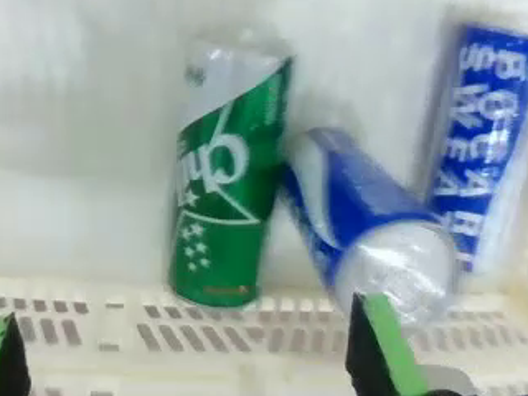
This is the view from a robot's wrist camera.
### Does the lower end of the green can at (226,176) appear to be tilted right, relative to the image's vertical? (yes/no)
No.

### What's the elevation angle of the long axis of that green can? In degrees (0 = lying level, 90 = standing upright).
3°.

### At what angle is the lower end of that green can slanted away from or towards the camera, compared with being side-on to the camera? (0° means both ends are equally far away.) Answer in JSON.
{"direction": "away", "degrees": 23}

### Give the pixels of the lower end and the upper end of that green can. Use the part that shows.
(205,305) and (245,46)

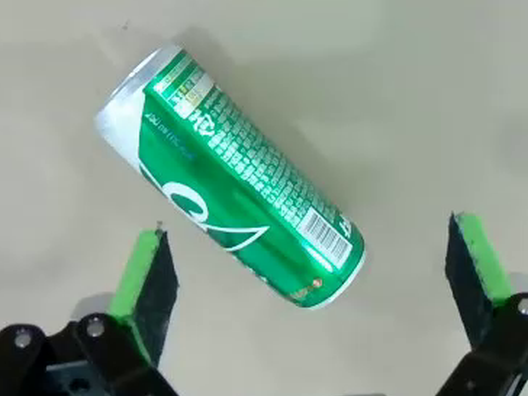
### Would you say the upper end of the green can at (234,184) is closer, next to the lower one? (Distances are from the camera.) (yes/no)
Yes.

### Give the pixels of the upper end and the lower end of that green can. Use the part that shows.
(130,73) and (344,289)

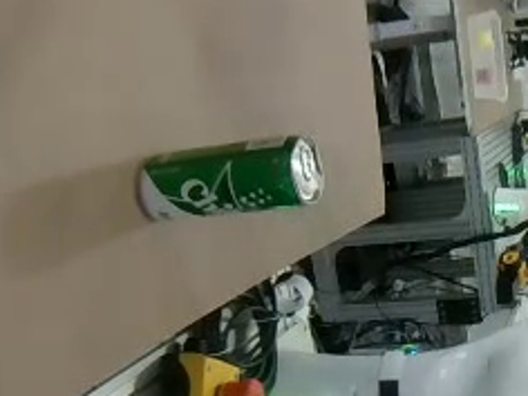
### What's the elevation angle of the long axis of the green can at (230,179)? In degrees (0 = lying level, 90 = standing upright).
89°.

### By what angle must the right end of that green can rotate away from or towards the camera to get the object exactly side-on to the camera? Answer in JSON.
{"turn": "away", "degrees": 29}

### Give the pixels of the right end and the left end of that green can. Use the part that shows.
(322,168) and (138,192)

